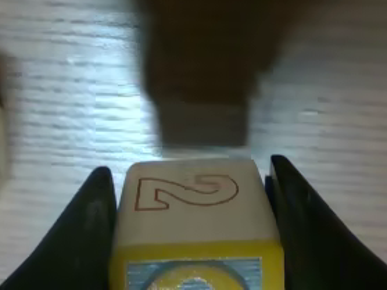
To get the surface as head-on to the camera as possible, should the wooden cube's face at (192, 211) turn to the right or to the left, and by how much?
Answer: Turn it 2 degrees to the right
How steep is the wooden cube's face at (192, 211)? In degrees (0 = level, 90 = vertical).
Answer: 85 degrees
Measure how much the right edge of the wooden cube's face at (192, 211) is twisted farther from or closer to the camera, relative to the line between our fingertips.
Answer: 2 degrees closer to the camera
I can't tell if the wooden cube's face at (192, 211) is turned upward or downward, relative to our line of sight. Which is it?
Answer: Upward
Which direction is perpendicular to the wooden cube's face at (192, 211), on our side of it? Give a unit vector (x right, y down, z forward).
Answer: [-0.02, -0.86, -0.50]
